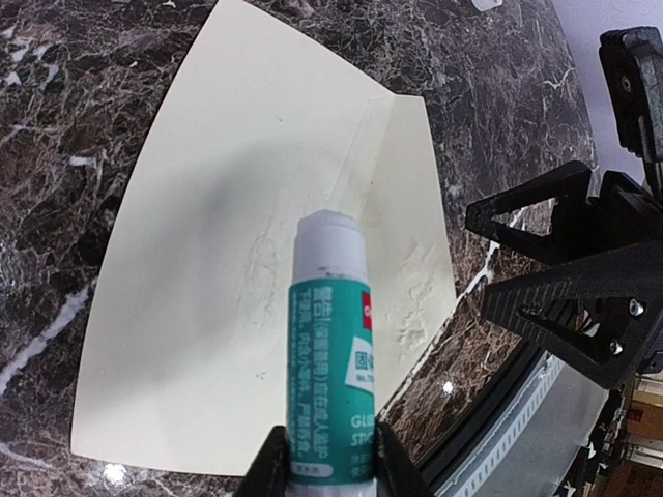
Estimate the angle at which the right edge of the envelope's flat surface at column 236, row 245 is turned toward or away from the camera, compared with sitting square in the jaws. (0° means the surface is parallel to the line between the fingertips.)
Away by 33°

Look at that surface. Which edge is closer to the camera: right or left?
Left

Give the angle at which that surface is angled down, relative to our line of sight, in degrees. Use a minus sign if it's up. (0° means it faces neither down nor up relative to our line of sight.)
1

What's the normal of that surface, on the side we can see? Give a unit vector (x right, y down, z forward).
(0.56, 0.03, -0.83)

